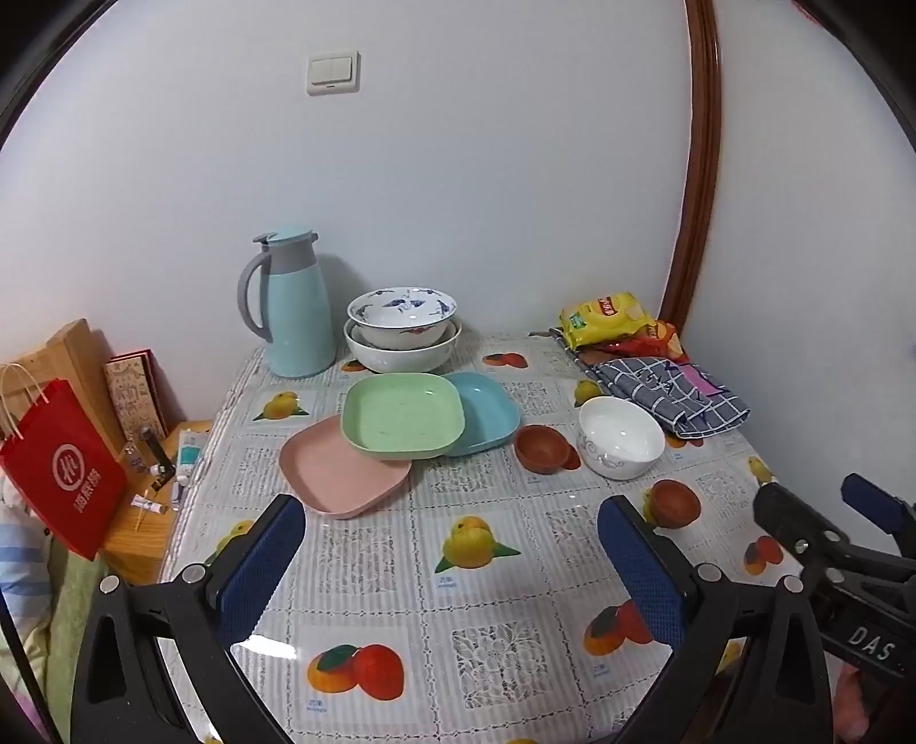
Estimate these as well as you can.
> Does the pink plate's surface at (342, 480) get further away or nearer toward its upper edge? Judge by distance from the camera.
Further away
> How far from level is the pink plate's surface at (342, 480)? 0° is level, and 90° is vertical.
7 degrees
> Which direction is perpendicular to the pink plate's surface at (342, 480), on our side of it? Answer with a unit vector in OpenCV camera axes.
[0.00, -0.78, -0.63]
